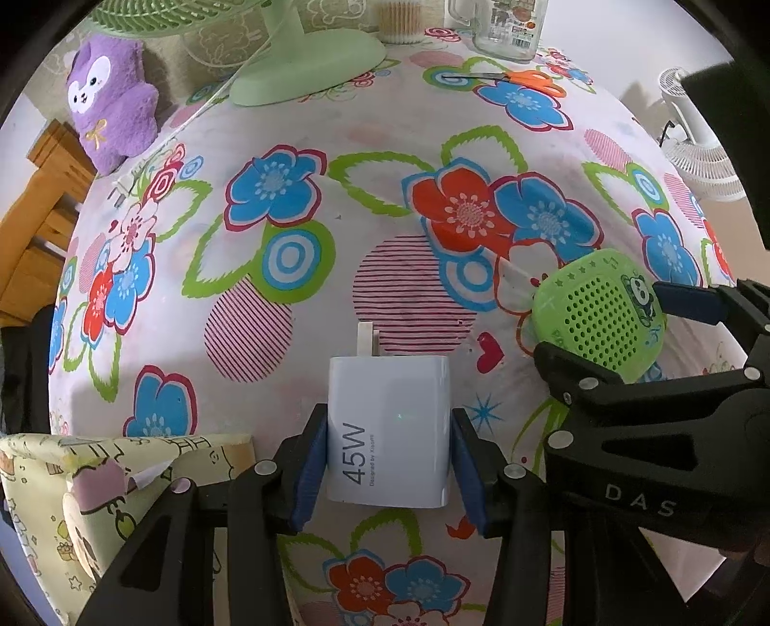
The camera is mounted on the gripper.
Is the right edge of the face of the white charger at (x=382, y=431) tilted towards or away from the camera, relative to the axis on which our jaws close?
Towards.
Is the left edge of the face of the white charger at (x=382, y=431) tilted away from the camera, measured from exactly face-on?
Yep.
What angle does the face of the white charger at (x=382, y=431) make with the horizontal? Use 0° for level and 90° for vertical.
7°.
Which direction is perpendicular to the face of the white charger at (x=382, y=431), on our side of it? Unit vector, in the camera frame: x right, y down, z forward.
(-0.19, -0.33, -0.92)
